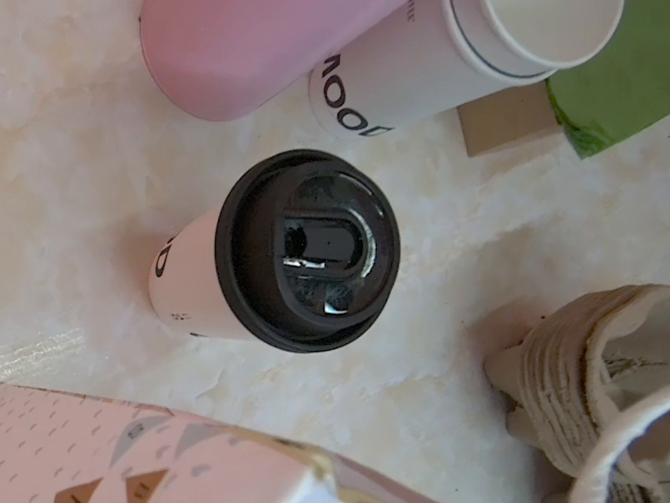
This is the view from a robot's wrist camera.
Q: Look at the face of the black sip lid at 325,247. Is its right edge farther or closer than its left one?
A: farther
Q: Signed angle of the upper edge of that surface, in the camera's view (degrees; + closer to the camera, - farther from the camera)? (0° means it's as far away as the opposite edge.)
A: -11
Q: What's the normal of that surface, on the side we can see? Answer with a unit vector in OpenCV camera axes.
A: [0.65, -0.15, -0.75]
